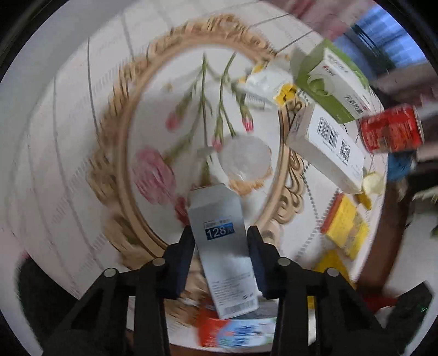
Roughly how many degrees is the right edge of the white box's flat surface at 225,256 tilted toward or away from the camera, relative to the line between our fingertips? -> Away from the camera by 7°
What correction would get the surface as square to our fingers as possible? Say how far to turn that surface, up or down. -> Turn it down by 16°
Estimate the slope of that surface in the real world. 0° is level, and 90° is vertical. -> 5°
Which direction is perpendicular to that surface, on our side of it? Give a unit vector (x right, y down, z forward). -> [0.13, -0.06, -0.99]
